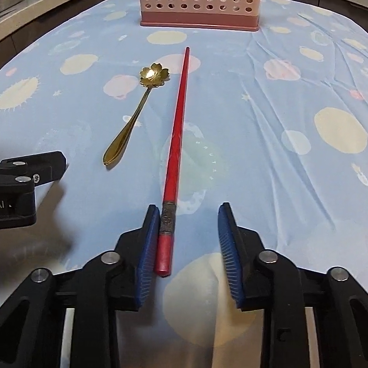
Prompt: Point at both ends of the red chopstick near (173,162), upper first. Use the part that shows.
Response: (188,47) and (162,276)

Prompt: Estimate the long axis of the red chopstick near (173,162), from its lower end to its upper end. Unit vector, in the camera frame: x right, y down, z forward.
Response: x=0.06, y=-0.82, z=0.56

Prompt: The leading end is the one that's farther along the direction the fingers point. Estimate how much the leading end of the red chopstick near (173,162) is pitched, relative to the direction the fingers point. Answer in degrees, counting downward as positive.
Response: -34

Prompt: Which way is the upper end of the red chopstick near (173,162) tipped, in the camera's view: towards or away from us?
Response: Away.

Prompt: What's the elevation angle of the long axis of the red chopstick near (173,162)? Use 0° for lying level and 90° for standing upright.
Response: 1°.

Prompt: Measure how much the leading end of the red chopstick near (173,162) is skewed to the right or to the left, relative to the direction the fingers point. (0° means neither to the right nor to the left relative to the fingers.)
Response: 3° right.

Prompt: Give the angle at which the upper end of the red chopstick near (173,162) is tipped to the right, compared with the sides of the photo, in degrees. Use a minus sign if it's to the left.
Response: 6

